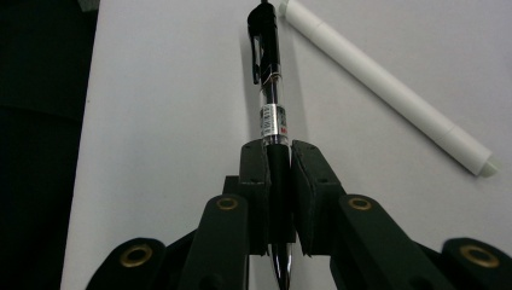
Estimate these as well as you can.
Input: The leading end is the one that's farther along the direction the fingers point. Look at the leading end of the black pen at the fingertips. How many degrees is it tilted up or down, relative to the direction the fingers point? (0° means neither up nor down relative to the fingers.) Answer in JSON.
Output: {"direction": "up", "degrees": 51}
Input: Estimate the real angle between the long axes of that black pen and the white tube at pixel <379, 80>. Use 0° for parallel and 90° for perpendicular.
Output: 39 degrees
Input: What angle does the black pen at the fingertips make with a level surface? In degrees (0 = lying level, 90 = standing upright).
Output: 0 degrees
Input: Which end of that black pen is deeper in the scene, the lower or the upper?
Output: Upper
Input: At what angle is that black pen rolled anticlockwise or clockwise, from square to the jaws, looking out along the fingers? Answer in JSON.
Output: {"direction": "anticlockwise", "degrees": 5}
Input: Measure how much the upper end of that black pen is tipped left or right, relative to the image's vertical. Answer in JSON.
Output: {"direction": "left", "degrees": 5}
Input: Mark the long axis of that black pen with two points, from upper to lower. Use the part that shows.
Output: <261, 0> and <287, 289>
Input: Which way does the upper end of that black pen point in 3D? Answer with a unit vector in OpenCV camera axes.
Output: x=-0.06, y=-0.93, z=0.35
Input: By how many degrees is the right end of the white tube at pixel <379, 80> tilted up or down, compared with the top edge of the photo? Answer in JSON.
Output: {"direction": "down", "degrees": 39}
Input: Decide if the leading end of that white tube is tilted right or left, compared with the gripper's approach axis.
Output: Left
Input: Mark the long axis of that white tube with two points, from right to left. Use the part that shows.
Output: <494, 172> and <281, 3>
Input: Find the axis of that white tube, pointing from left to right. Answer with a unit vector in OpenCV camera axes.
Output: x=0.68, y=0.69, z=-0.25
